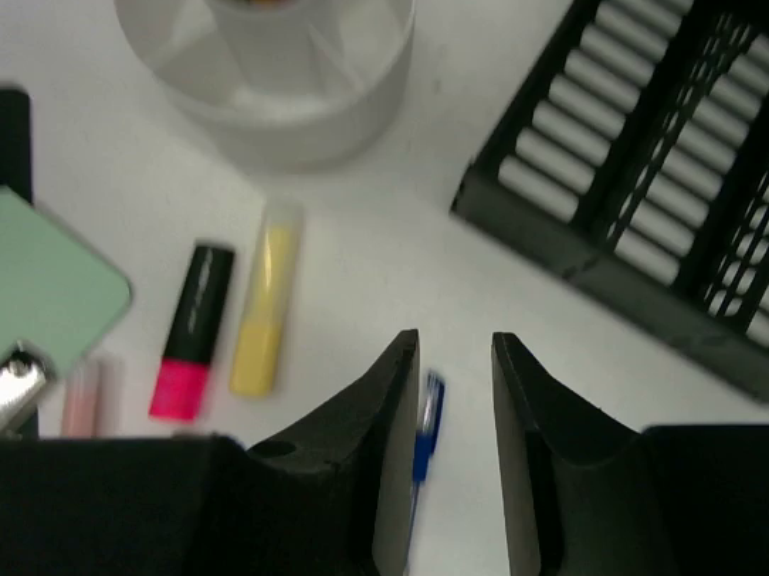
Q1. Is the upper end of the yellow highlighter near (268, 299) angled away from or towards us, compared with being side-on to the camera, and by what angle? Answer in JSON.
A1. {"direction": "away", "degrees": 6}

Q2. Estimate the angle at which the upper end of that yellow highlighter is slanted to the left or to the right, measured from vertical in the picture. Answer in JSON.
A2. {"direction": "right", "degrees": 11}

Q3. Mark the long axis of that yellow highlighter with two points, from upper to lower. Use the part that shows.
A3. (286, 204) and (249, 397)

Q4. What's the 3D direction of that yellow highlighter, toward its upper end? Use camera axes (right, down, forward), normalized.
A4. [0.14, -0.98, 0.16]

